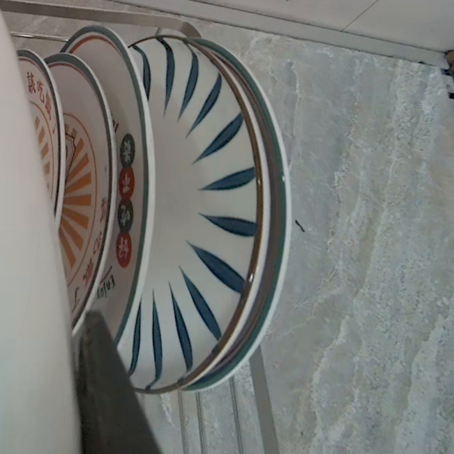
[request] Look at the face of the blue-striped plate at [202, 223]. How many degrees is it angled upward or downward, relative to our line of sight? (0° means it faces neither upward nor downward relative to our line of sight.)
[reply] 7 degrees up.
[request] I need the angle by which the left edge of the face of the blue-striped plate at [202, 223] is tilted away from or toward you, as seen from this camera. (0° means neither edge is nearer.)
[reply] 46 degrees away.
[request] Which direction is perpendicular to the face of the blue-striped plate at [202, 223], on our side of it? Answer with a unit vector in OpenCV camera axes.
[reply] [-0.69, -0.08, -0.72]
